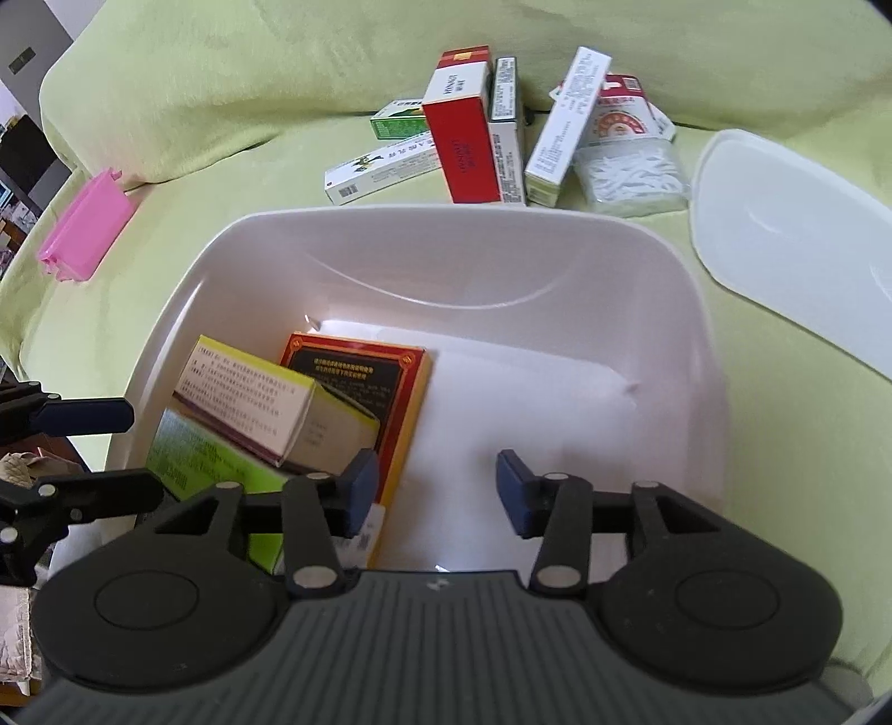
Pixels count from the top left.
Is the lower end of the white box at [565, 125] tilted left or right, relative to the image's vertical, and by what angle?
Left by 22 degrees

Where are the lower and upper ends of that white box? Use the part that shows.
[534, 202] and [595, 50]

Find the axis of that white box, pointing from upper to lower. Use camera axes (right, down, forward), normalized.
(-0.38, 0.90, 0.23)

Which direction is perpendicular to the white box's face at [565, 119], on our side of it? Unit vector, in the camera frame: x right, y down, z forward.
(-0.24, 0.12, -0.96)

